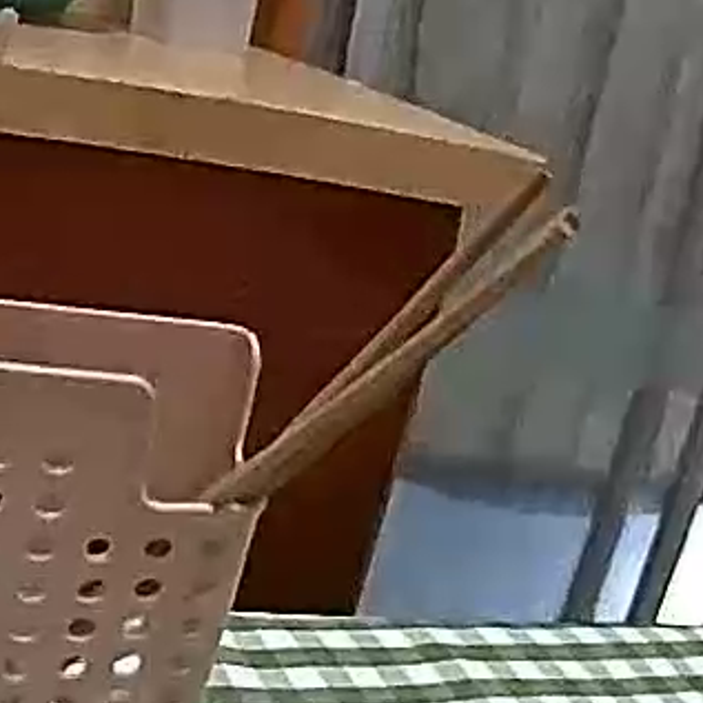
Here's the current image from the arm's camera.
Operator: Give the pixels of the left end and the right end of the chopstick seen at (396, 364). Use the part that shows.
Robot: (213, 510) and (574, 215)
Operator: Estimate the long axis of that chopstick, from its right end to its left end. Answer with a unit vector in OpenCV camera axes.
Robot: x=-0.76, y=0.61, z=0.22
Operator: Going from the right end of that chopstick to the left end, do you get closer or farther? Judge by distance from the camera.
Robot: farther
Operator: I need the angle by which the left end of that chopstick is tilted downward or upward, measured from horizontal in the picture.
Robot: 39° downward
